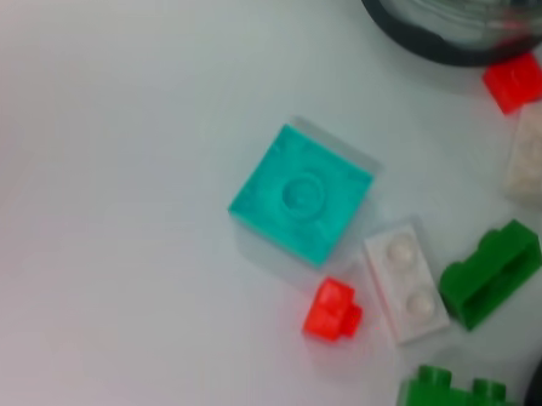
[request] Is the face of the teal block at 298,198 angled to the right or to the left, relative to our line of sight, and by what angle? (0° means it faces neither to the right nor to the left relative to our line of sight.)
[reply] To the right by 2°
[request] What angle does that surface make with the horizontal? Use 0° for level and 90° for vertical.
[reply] 1°
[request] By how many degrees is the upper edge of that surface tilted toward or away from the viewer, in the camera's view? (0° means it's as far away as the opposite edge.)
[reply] Away from the viewer by 11°
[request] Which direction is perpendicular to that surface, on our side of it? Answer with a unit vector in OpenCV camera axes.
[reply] x=-0.01, y=-0.19, z=-0.98
